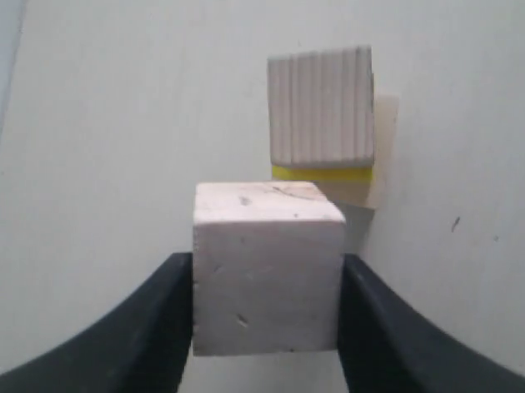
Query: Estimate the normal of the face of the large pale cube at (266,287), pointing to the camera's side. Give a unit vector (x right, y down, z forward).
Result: x=0.07, y=0.14, z=-0.99
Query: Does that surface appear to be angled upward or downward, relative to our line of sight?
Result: down
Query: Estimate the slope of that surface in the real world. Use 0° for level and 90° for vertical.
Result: 19 degrees
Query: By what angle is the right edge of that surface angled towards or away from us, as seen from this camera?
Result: away by 5 degrees
